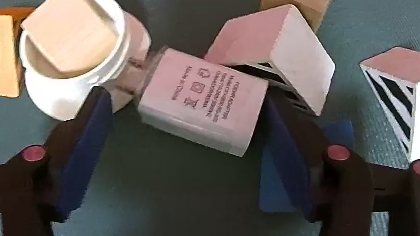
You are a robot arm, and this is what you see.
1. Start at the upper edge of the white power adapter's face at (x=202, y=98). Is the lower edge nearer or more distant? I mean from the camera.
Nearer.
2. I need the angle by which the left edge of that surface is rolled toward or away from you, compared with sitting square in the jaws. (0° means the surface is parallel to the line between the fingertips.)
3° away from me.
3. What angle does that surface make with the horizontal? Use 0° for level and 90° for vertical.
7°.
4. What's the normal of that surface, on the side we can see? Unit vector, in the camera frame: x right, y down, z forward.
(0.03, -0.23, -0.97)
